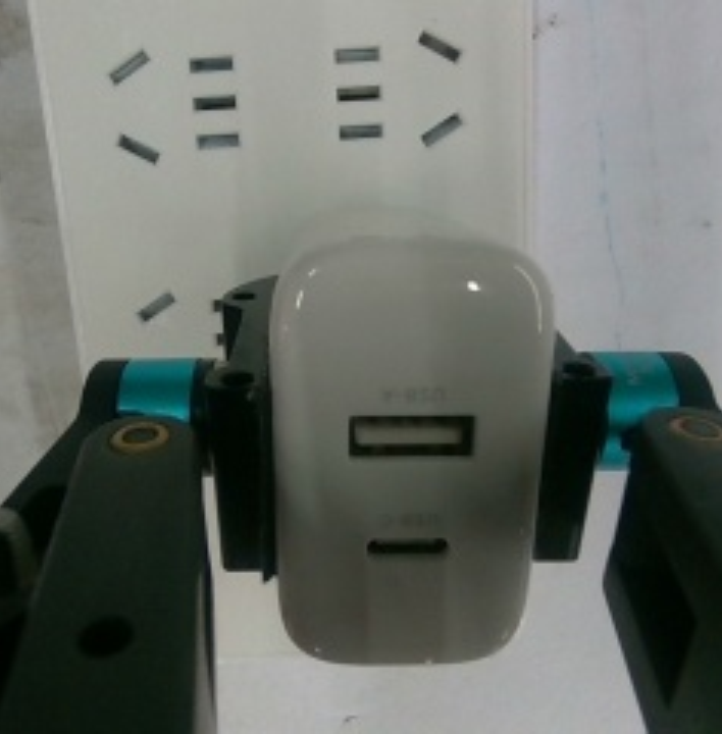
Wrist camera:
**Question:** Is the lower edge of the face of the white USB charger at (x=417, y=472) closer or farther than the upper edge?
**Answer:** farther

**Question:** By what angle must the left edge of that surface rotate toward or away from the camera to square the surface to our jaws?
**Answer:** turn it 1 degree toward the camera

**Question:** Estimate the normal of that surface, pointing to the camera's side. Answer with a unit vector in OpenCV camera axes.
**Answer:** x=0.04, y=0.30, z=-0.95

